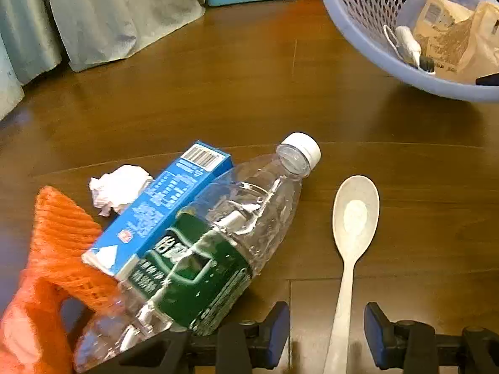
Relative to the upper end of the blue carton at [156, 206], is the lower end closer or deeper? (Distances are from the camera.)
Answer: closer
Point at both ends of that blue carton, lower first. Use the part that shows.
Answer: [99, 275] and [220, 143]
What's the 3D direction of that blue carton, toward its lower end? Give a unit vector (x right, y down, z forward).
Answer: [-0.62, 0.67, -0.42]
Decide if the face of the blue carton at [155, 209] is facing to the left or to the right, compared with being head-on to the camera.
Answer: to the left
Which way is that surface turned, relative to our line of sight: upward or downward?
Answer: upward
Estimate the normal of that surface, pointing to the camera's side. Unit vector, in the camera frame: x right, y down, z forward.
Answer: [-0.19, -0.64, -0.74]
